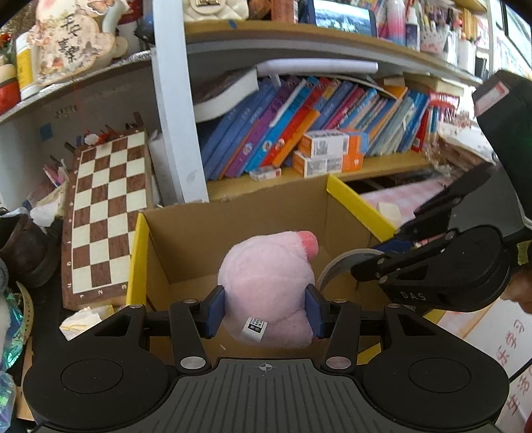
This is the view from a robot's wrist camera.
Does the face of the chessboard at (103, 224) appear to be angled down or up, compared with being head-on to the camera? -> up
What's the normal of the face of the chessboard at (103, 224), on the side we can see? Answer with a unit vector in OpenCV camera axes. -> [0.12, -0.47, -0.87]
